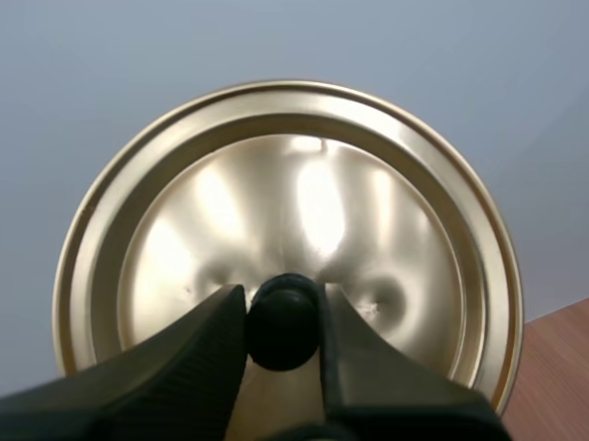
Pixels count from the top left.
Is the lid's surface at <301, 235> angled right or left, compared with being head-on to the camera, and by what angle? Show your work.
Normal (right, down, forward): [-0.08, -0.07, -0.99]
Result: 4 degrees left
